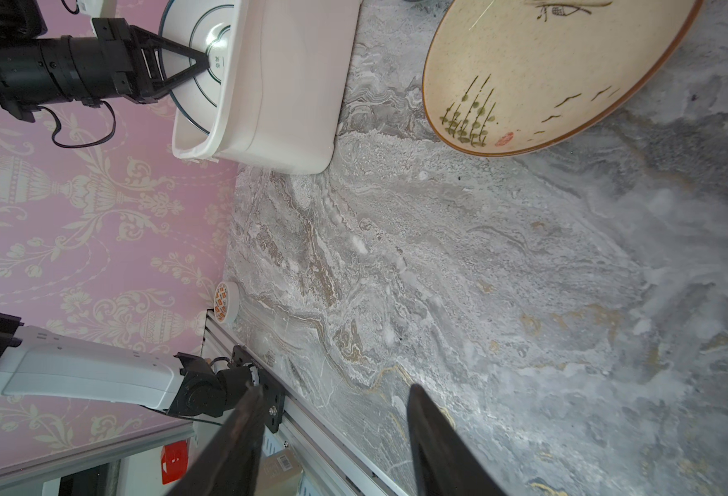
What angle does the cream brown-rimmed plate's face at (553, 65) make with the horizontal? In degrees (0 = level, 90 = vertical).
4 degrees.
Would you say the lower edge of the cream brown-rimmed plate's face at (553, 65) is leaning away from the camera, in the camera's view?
Nope.
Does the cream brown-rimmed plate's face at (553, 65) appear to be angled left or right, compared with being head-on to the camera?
Left.
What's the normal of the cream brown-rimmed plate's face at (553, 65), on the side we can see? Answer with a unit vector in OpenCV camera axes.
(-0.63, -0.16, -0.76)
